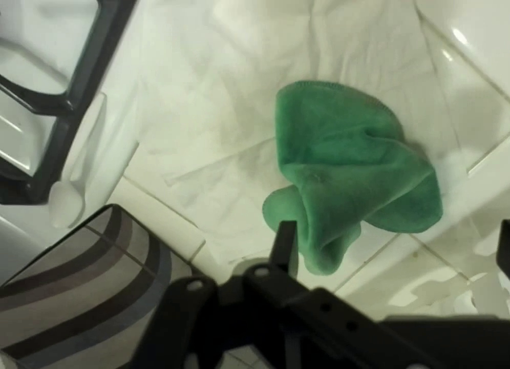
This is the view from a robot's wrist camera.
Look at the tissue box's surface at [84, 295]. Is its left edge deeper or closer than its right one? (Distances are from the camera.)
Closer.

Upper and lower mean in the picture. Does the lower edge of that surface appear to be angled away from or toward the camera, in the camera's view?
Toward.

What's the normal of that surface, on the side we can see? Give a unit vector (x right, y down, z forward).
x=0.54, y=-0.58, z=-0.61

